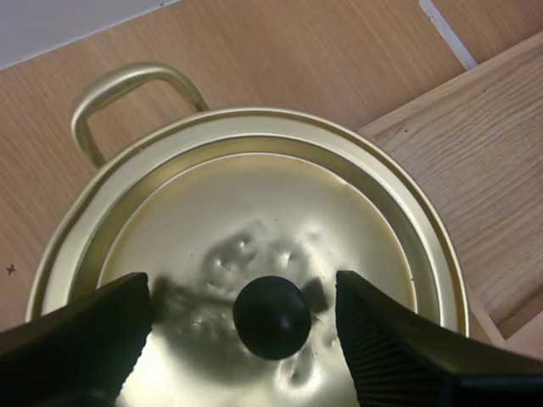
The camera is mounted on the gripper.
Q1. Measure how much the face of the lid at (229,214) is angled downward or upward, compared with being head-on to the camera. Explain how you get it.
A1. Normal (right, down, forward): x=0.15, y=-0.25, z=-0.96
Result: 13° up

